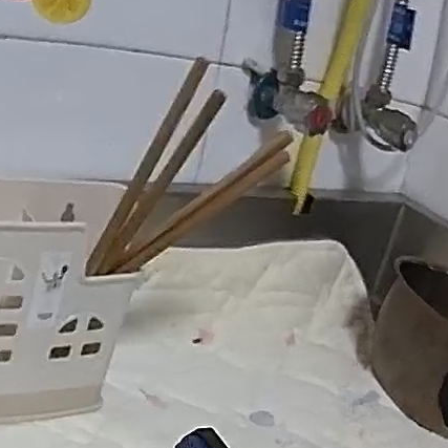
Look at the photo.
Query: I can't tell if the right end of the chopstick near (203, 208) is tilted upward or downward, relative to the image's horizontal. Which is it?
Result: Up
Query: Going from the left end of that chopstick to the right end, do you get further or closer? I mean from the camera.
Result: Closer
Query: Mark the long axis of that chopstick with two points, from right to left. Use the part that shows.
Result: (293, 140) and (110, 275)
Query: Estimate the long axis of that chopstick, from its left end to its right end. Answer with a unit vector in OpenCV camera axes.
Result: x=0.80, y=-0.55, z=-0.26
